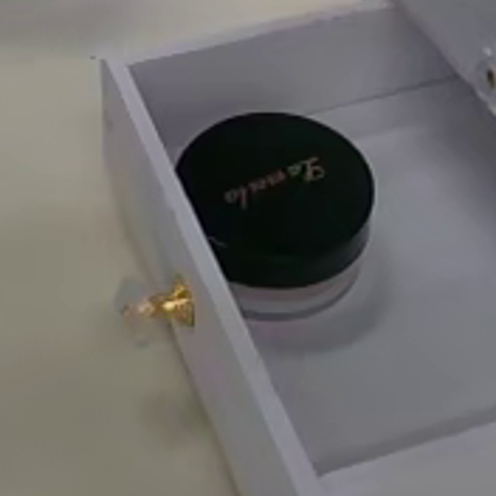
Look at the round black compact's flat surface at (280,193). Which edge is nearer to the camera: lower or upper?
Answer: The lower edge
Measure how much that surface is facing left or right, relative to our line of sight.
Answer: Right by 9°
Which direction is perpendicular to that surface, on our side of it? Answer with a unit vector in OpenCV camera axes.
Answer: [0.11, -0.58, -0.81]
